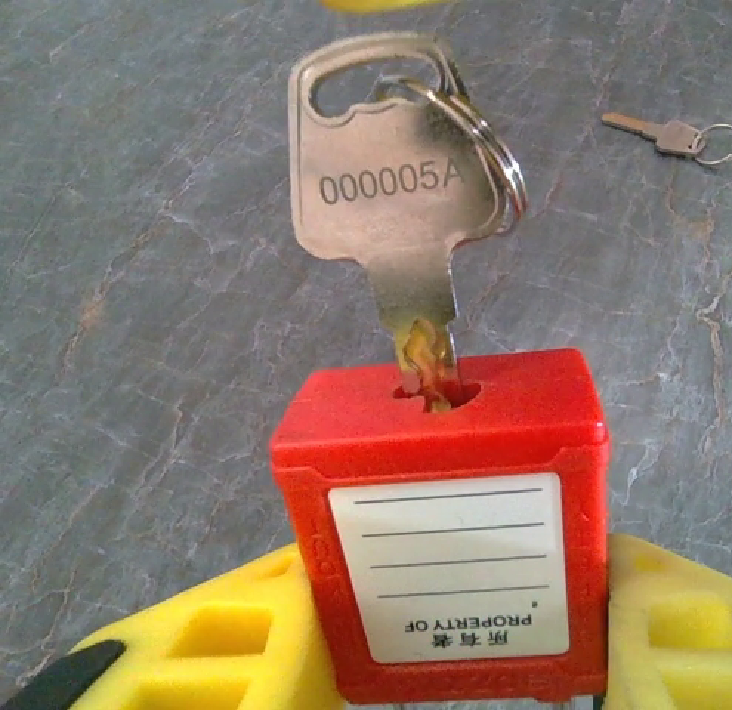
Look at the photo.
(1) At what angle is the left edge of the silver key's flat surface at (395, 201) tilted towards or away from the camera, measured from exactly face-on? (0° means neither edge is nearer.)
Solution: 8 degrees away
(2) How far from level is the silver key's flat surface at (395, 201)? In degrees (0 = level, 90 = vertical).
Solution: 44 degrees
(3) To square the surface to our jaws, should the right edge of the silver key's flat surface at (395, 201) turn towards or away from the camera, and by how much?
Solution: Turn it 1 degree away from the camera
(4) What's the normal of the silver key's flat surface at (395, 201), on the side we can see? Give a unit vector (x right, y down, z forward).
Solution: [-0.19, 0.30, -0.93]
